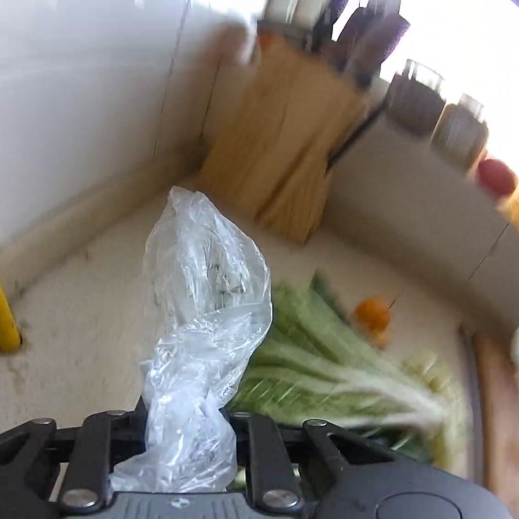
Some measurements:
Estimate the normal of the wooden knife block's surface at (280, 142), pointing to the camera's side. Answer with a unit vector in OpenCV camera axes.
x=-0.42, y=0.38, z=-0.82
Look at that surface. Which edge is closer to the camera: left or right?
right
